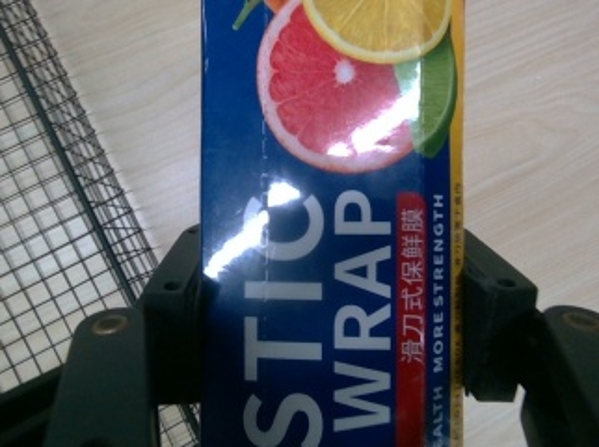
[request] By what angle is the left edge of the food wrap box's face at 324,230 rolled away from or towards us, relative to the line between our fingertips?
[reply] Away from us by 2 degrees.
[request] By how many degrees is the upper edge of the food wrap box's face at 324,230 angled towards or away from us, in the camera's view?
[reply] Towards us by 1 degree.
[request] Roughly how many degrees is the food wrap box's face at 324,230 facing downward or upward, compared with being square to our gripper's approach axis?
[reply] Upward by 17 degrees.
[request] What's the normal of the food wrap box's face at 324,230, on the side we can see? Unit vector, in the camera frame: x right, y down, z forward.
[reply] [0.01, 0.01, -1.00]
